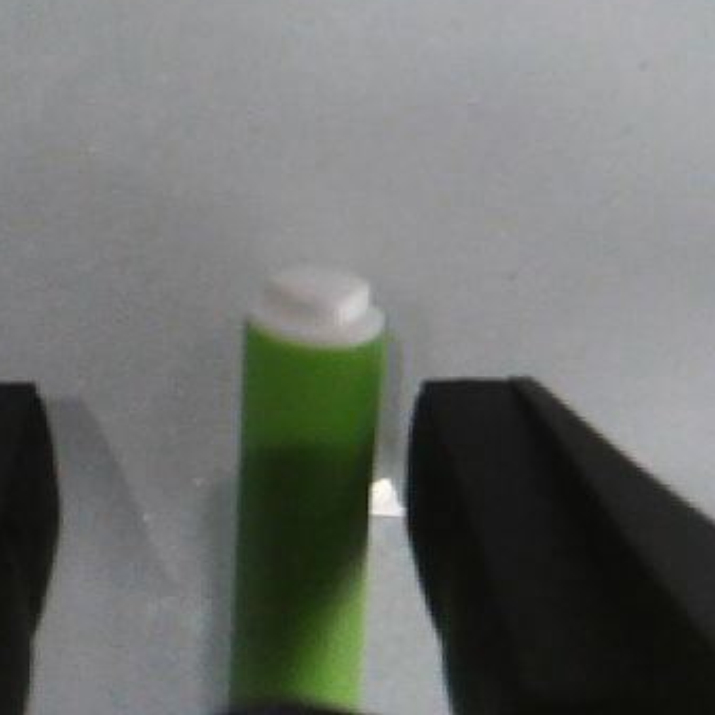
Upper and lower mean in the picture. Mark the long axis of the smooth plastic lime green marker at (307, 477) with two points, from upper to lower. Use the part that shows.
(319, 267) and (293, 712)
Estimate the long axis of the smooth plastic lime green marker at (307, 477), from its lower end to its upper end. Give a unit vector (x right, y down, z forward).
x=0.08, y=-0.92, z=-0.38
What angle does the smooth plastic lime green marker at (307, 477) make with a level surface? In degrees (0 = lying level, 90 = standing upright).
3 degrees
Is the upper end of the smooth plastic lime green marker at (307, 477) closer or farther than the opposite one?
closer
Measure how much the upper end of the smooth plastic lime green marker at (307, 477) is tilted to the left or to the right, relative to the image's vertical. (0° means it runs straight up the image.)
3 degrees to the right
